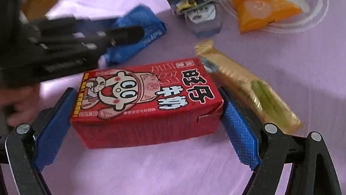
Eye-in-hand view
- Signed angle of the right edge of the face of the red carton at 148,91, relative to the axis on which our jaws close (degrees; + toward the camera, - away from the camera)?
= 5
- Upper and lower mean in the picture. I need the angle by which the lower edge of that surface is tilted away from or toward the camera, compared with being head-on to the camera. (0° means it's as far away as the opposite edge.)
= Toward by 45°
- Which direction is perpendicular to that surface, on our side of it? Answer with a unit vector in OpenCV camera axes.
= [0.02, -0.68, -0.74]
